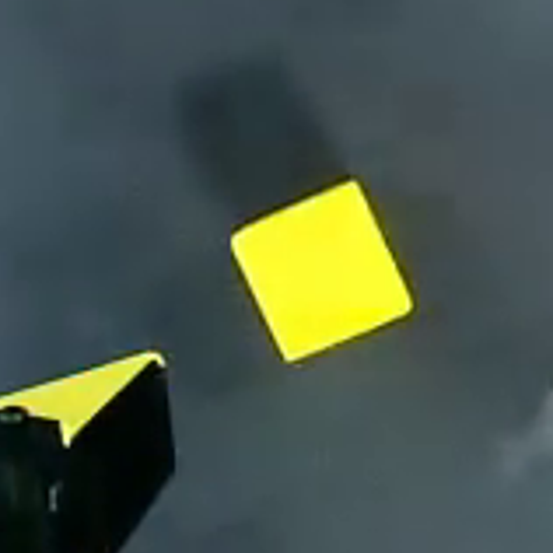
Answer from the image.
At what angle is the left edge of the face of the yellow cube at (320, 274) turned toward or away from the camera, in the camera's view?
Away from the camera by 1 degree

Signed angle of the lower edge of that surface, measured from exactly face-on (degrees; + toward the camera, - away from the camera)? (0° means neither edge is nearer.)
-9

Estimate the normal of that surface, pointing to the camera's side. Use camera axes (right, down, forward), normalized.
x=-0.08, y=0.16, z=-0.98

